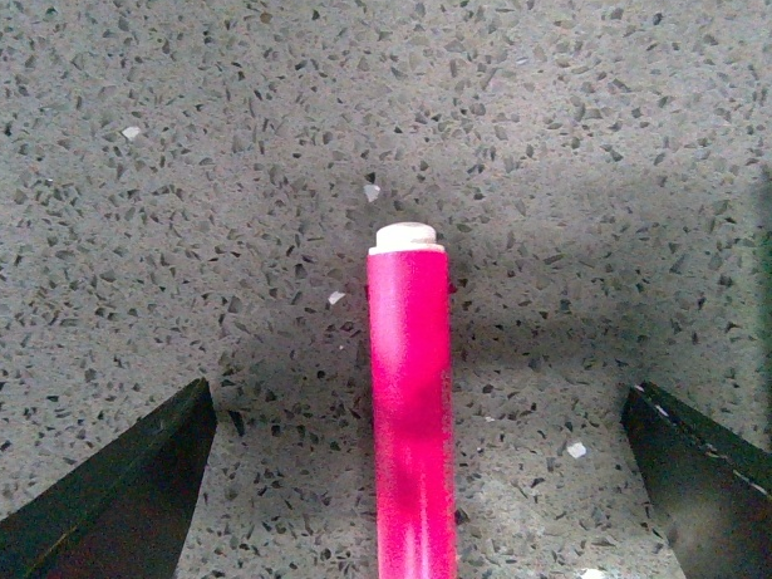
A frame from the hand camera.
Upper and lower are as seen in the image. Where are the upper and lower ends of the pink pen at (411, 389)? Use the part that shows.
(407, 223) and (415, 578)

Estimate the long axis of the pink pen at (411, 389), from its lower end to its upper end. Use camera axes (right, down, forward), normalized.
(-0.02, -1.00, -0.01)

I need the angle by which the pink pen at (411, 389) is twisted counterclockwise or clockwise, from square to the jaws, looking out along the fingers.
counterclockwise by 3°

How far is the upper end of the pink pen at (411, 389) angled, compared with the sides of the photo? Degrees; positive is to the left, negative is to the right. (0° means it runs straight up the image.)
1

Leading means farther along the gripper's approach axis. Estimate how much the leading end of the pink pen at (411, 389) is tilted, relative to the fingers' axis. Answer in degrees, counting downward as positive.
-60

